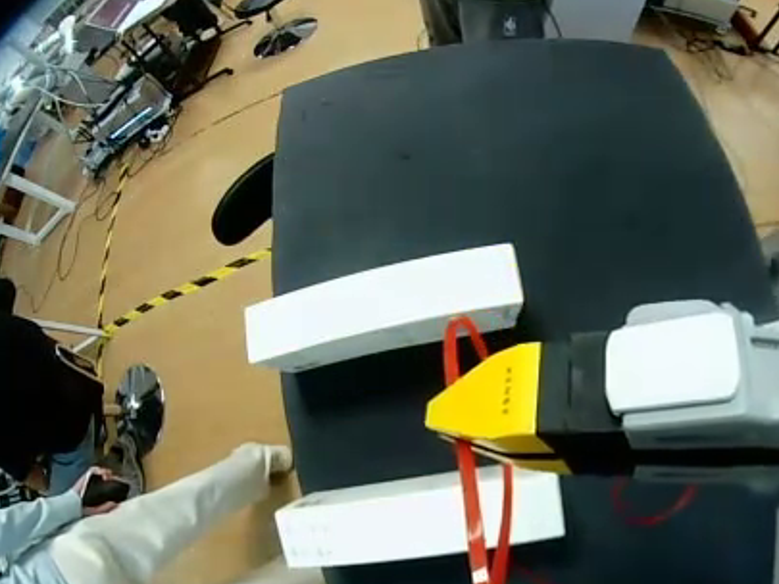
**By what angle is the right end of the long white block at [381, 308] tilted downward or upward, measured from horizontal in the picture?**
14 deg upward

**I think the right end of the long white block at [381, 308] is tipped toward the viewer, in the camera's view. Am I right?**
Yes

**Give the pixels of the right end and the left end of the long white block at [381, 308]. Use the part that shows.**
[520, 279] and [246, 348]

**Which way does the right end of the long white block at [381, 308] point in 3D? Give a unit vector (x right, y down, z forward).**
[0.96, -0.23, -0.16]

